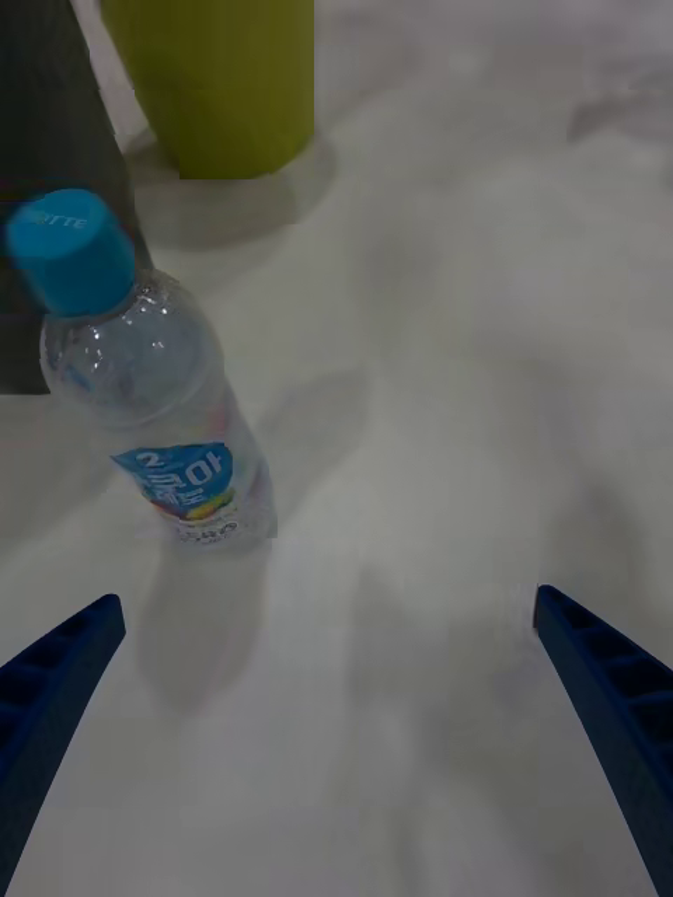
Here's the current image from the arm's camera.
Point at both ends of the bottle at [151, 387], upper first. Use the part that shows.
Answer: [38, 198] and [248, 548]
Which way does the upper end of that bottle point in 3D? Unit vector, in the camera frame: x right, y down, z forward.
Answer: (-0.14, -0.59, -0.79)
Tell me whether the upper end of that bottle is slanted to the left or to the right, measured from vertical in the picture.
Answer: To the left
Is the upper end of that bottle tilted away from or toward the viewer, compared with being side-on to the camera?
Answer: Toward the viewer
